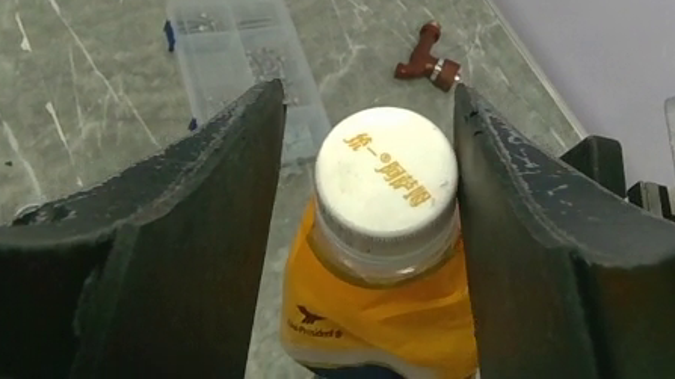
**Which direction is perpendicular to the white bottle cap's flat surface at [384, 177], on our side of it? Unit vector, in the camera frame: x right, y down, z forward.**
(-0.05, -0.31, -0.95)

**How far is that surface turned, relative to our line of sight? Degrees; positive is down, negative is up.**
-19

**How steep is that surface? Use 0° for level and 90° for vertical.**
24°

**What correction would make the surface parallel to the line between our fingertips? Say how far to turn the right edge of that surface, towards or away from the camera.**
Turn it 2° towards the camera

